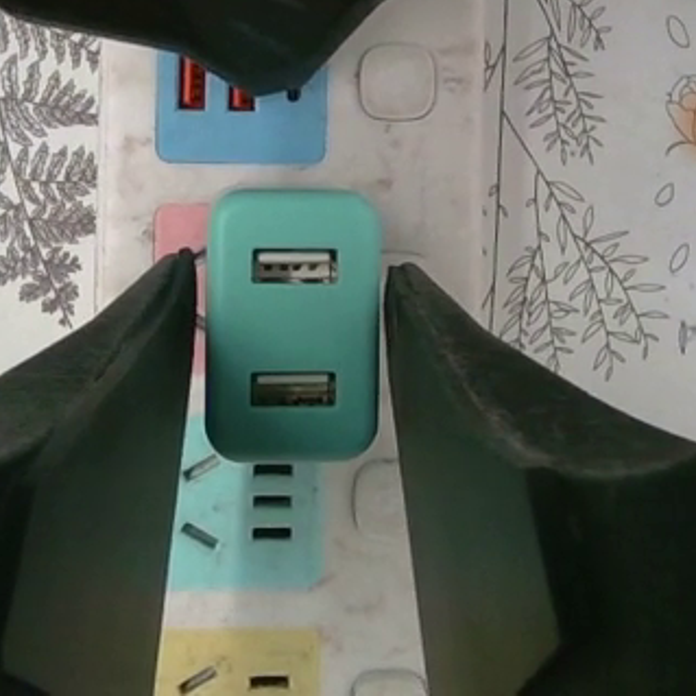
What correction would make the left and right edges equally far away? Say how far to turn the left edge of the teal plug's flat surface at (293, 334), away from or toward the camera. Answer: Turn it away from the camera by 2 degrees
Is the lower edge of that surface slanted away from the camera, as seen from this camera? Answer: Yes
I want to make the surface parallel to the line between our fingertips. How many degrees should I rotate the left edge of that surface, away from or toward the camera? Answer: Turn it away from the camera by 3 degrees
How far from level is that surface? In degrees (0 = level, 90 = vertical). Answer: 1 degree
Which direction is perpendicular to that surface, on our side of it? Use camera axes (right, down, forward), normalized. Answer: x=0.10, y=0.19, z=-0.98
